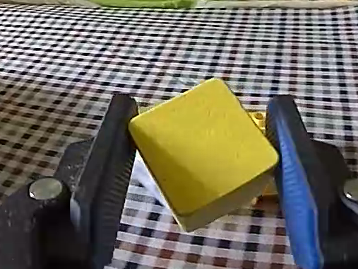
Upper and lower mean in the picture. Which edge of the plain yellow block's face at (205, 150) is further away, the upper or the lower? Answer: upper
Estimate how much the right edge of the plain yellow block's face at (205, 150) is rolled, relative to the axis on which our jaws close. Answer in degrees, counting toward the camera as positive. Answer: 4
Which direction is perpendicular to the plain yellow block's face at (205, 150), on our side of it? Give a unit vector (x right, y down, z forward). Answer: [-0.11, -0.34, -0.94]
